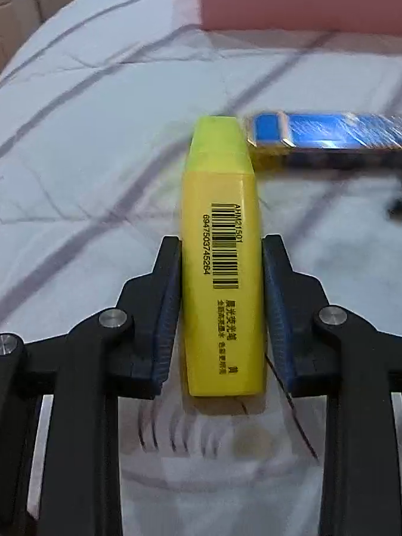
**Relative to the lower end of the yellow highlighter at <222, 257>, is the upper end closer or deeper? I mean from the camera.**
deeper

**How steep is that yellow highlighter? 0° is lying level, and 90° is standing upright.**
15 deg

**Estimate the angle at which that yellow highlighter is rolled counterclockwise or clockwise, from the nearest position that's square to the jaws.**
1 deg counterclockwise

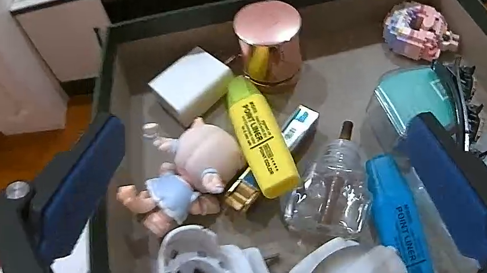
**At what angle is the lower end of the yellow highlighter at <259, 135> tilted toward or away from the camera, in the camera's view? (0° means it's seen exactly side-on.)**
46 deg toward the camera

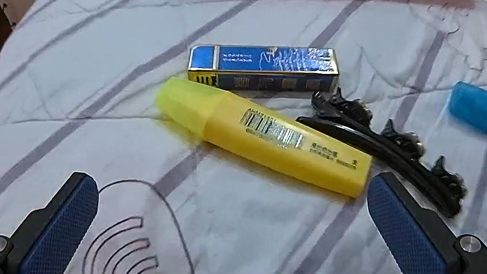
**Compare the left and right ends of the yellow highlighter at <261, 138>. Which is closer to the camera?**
the right end

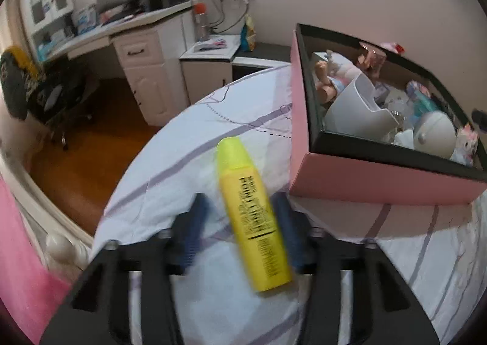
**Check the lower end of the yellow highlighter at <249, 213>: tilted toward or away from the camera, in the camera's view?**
toward the camera

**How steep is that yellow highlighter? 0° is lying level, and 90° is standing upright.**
5 deg

